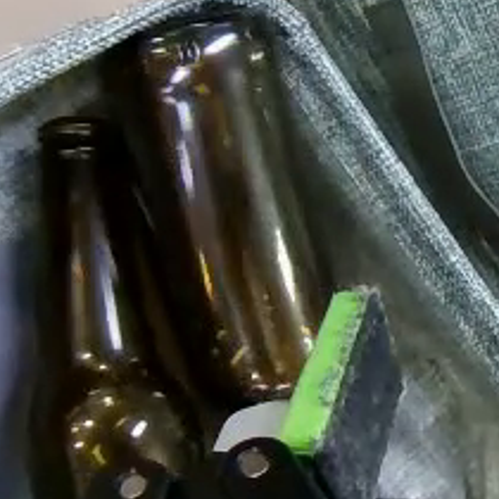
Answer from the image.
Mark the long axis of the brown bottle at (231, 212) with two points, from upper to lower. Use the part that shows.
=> (208, 20) and (266, 402)
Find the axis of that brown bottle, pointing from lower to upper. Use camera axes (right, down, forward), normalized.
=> [-0.15, -0.99, 0.00]
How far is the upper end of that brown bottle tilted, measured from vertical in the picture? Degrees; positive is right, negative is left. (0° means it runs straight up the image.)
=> -9
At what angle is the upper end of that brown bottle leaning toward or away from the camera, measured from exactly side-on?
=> 3 deg away
